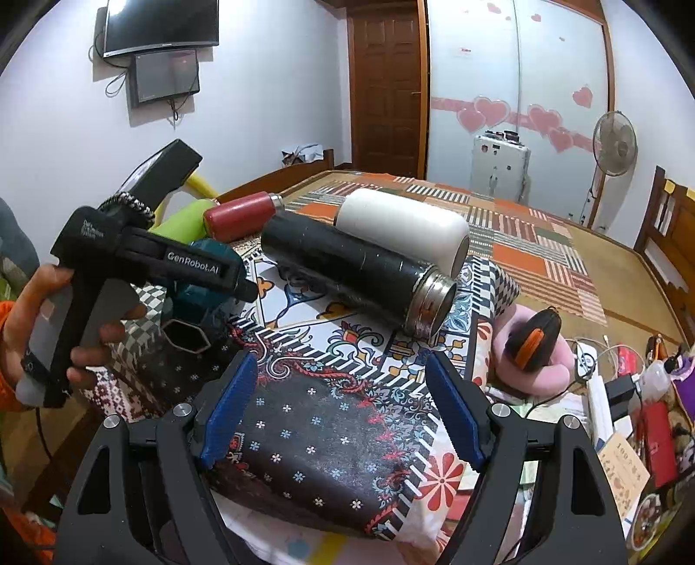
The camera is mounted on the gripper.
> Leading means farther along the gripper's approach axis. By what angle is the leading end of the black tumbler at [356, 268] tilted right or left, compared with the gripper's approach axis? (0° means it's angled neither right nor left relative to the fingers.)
Left by 50°
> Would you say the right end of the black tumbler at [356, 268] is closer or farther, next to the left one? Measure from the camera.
Closer
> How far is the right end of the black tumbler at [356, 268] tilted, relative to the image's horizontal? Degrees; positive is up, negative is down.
-25
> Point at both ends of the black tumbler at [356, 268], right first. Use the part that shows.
[448, 312] and [263, 227]
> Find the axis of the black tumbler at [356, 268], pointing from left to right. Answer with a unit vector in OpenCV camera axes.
(0.76, 0.39, -0.52)
